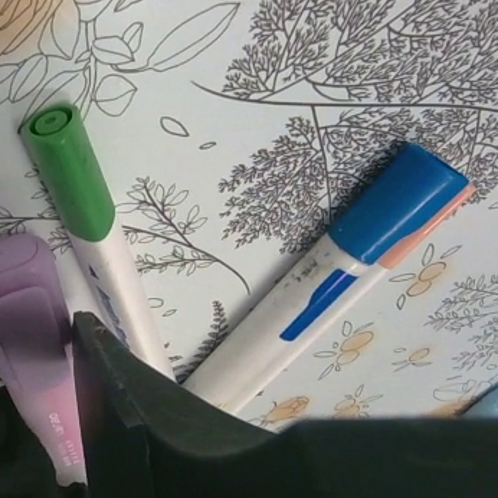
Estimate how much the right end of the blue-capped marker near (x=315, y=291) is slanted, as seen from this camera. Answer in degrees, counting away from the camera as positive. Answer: -21
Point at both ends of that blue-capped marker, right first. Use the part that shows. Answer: (x=445, y=162) and (x=202, y=403)
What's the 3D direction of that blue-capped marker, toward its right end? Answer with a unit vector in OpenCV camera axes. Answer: (0.59, -0.73, -0.35)
